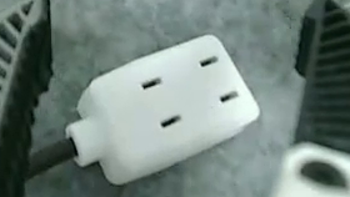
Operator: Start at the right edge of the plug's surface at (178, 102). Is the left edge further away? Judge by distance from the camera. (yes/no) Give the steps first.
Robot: Normal (right, down, forward): [0.34, -0.33, -0.88]
Result: no
